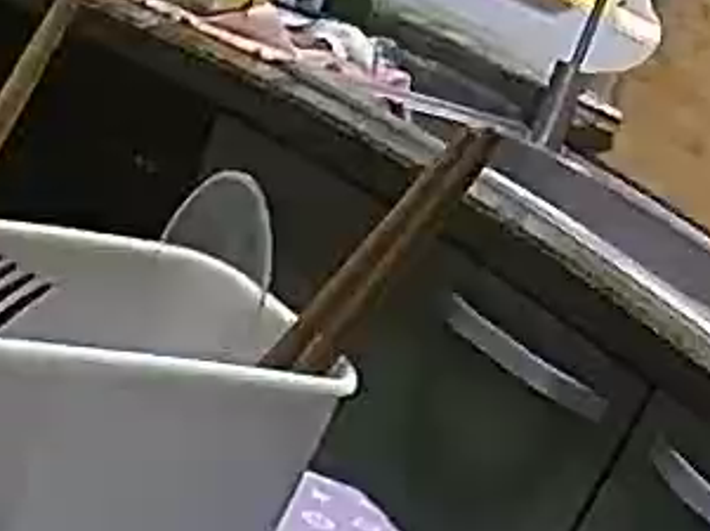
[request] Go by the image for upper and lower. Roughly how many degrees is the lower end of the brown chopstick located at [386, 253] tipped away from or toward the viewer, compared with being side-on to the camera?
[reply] away from the viewer by 2 degrees
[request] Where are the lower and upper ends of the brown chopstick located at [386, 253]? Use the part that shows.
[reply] [279, 378] and [493, 129]
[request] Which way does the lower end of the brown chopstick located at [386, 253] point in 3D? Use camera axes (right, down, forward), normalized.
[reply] x=-0.64, y=0.77, z=0.05
